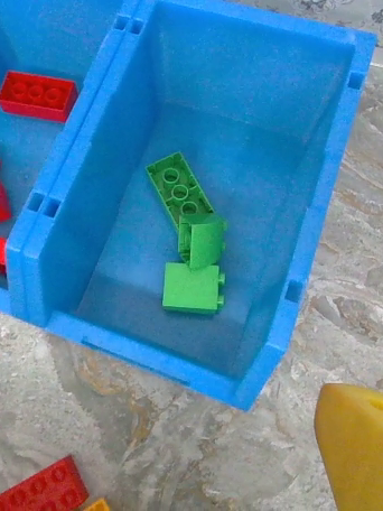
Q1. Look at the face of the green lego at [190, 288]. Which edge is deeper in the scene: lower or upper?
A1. The upper edge.

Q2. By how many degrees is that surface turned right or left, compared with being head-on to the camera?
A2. 1° right.

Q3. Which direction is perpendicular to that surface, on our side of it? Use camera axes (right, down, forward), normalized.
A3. [0.02, -0.25, -0.97]

